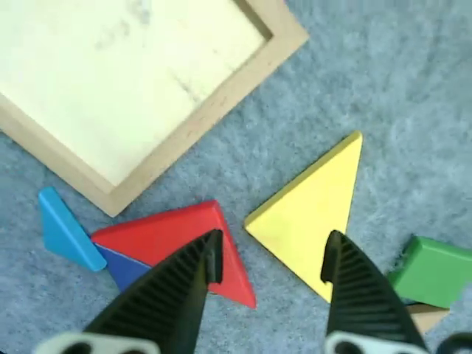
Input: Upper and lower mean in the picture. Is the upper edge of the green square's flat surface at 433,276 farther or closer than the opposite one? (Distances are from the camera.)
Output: closer
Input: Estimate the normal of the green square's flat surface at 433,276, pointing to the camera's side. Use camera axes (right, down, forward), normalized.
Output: x=-0.07, y=0.44, z=-0.90
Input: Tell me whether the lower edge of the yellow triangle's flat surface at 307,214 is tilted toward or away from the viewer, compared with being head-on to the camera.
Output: away from the viewer
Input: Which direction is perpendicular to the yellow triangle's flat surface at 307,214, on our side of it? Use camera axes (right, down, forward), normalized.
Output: x=-0.02, y=0.46, z=-0.89
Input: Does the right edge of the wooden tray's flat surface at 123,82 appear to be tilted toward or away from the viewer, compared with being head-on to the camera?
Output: toward the viewer
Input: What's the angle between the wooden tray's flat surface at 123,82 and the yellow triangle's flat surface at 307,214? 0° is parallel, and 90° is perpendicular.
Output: 3 degrees
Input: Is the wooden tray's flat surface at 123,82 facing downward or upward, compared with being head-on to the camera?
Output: downward
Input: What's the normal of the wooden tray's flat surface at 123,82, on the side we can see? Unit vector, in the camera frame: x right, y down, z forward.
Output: x=-0.07, y=0.44, z=-0.90
